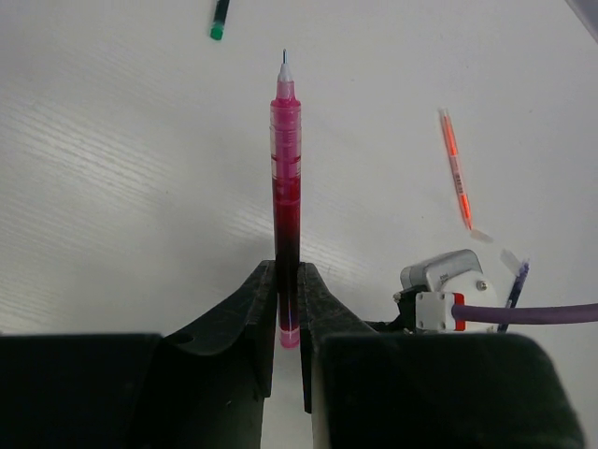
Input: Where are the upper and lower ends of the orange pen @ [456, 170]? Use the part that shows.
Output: [443, 109] and [469, 230]
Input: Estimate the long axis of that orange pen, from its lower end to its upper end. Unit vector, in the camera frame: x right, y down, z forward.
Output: x=-0.27, y=-0.95, z=-0.13
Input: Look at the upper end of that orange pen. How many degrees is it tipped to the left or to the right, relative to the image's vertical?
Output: 12 deg to the left
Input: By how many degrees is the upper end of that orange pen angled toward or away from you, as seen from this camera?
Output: 6 deg toward me
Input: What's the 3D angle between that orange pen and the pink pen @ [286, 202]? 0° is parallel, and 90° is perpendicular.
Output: 29 deg
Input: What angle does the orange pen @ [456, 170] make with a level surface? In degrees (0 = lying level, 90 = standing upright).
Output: 0 deg
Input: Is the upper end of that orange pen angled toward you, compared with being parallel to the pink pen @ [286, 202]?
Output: No
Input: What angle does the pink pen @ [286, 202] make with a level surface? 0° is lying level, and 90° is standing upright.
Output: 28 deg
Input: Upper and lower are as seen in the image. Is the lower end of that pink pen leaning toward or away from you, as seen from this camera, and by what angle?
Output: 33 deg away from me
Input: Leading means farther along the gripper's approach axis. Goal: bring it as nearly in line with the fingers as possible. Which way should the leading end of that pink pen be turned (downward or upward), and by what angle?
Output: Turn it 71 deg downward
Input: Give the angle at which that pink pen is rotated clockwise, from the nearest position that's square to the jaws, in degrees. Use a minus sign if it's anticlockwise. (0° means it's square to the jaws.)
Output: 2
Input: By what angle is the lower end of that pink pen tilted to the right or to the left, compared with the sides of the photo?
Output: 0 deg
